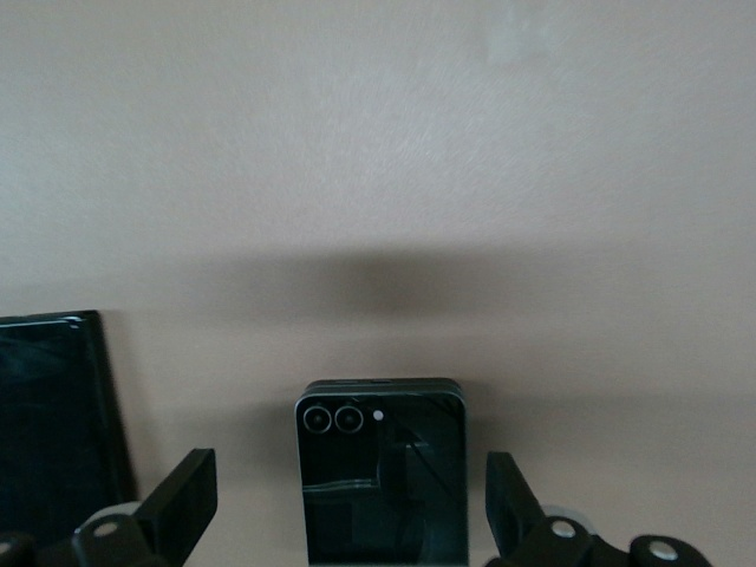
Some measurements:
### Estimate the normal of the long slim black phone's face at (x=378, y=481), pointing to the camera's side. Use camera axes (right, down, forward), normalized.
[-0.07, 0.18, -0.98]

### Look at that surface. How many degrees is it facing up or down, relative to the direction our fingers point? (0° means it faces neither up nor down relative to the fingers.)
6 degrees down

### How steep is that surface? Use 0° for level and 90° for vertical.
0 degrees

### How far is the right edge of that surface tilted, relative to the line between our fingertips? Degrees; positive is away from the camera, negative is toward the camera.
-4

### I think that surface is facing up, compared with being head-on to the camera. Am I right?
nope

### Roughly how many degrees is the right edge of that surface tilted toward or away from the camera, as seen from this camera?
5 degrees toward the camera

